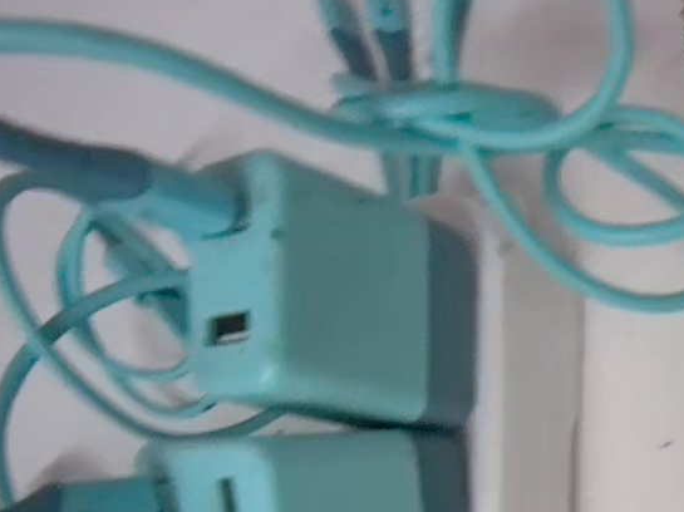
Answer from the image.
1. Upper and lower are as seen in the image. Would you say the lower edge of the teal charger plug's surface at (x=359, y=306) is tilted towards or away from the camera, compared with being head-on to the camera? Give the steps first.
Normal (right, down, forward): (0.56, -0.19, -0.80)
Result: towards the camera
